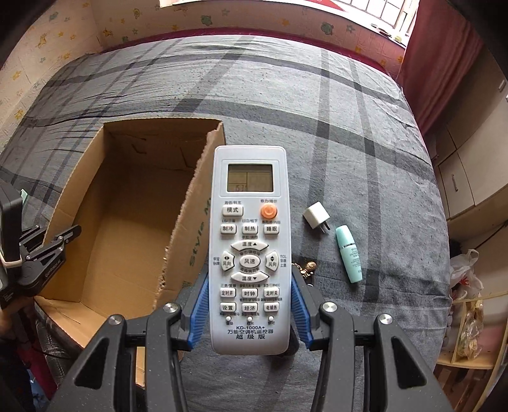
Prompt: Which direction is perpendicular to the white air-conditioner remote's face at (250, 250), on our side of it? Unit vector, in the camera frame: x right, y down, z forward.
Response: (0.03, -0.27, -0.96)

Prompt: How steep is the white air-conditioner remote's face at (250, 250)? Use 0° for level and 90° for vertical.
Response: 8 deg

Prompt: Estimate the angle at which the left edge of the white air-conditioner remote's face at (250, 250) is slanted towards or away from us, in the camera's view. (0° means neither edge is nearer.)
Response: 1 deg towards

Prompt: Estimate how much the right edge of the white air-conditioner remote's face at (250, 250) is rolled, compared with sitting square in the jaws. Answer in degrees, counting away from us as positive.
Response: 0

